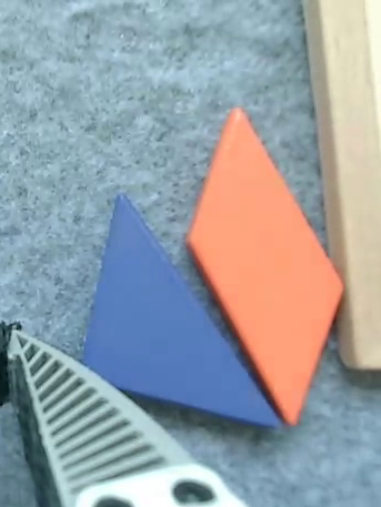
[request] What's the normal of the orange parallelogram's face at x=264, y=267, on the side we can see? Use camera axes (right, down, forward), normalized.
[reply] (0.17, -0.08, -0.98)
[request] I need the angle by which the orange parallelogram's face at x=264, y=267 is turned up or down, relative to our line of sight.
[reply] Up by 3°
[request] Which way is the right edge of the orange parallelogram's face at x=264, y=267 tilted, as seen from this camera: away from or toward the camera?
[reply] Away
